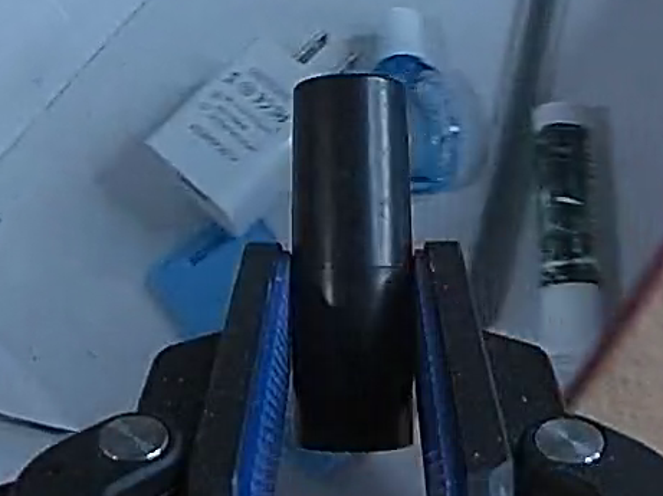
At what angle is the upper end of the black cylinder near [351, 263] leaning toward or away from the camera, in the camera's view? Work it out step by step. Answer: Ends: upper [343, 71]; lower [359, 453]
Axis, lower to upper (right, down, forward): x=-0.04, y=-1.00, z=0.08
Result: away by 3 deg
